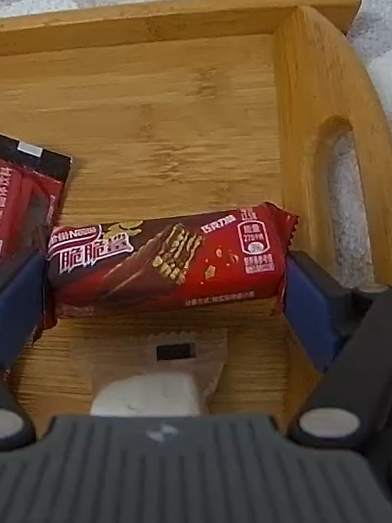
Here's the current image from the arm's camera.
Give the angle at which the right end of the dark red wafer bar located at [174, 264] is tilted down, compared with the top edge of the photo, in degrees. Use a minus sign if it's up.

-7

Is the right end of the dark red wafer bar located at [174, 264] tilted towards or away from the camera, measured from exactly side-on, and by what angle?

3 degrees away from the camera

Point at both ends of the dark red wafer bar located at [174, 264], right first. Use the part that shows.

[301, 245] and [47, 278]

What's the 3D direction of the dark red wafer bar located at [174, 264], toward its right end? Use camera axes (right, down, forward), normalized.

[0.99, -0.13, 0.09]

